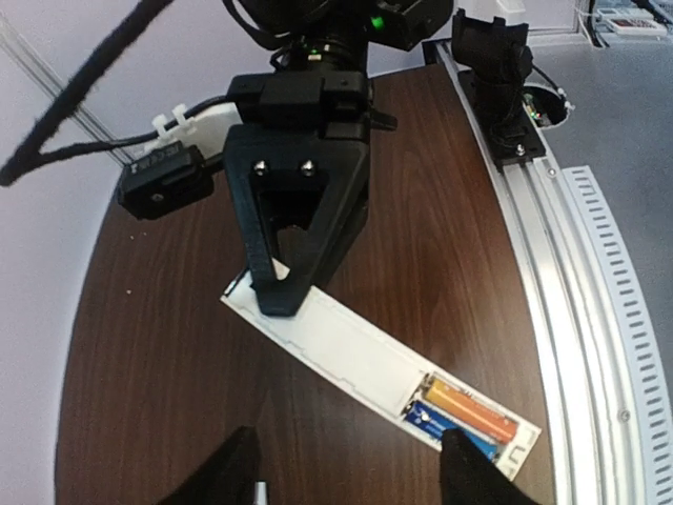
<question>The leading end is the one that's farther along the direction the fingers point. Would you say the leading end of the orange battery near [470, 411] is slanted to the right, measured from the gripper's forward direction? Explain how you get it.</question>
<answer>Ends: left [427, 386]; right [514, 436]
Axis, right to left (right, down, forward): [-0.82, -0.48, 0.32]
Fingers: [0.03, -0.38, 0.92]
Result: nope</answer>
